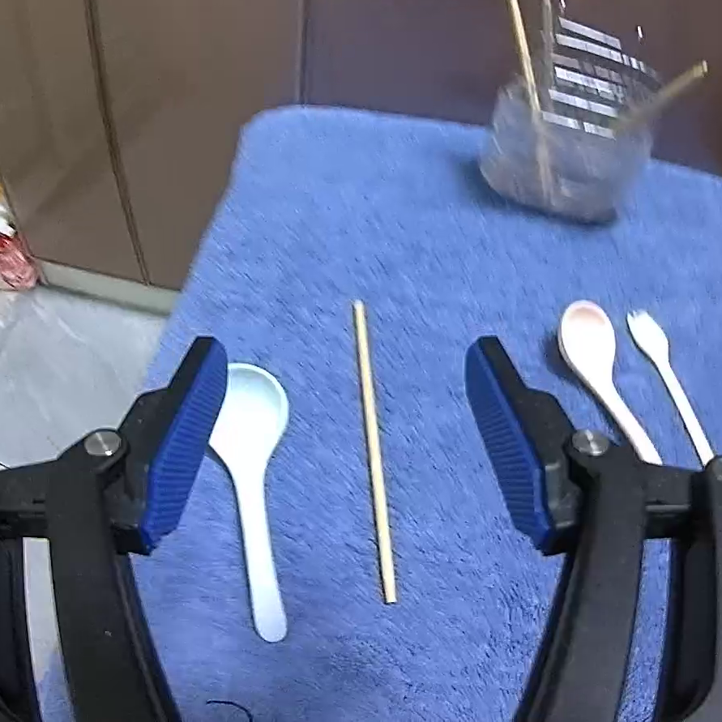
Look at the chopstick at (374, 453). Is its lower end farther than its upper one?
nope
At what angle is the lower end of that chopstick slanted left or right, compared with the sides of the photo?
right by 6°
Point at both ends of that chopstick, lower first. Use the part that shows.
(390, 603) and (357, 300)
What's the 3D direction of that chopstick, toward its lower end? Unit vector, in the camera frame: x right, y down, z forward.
x=0.09, y=0.84, z=-0.53
